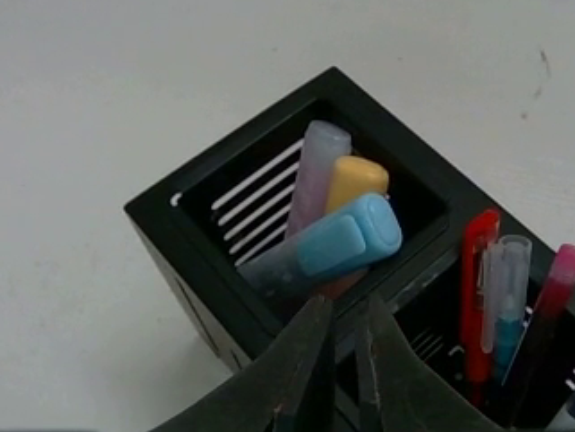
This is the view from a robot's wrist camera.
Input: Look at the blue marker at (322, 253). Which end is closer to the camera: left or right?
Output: Right.
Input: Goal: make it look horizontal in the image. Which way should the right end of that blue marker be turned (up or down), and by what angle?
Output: Turn it down by 27 degrees.
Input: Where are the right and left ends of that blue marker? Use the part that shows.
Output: (395, 216) and (248, 290)
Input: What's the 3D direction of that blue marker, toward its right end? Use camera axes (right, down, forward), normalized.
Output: (0.52, -0.32, -0.80)
